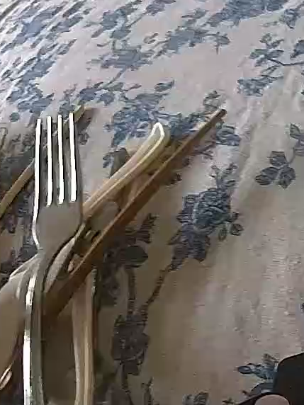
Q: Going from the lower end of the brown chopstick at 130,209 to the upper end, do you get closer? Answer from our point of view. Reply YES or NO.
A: NO
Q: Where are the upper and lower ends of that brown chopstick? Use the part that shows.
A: 223,109 and 47,315
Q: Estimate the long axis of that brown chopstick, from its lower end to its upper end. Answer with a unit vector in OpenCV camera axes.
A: [0.61, -0.68, 0.40]
